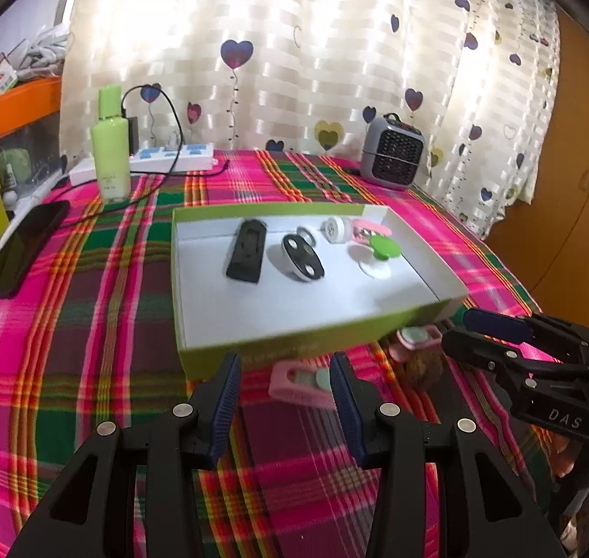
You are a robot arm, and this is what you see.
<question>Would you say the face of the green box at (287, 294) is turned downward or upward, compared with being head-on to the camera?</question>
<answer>upward</answer>
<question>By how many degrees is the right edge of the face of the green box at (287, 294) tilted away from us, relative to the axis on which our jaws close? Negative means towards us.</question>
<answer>9</answer>
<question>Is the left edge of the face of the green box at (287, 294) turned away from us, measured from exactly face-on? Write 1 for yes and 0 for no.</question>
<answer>0</answer>
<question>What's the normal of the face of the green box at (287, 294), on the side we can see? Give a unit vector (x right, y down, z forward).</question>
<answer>(0.19, -0.72, -0.67)</answer>
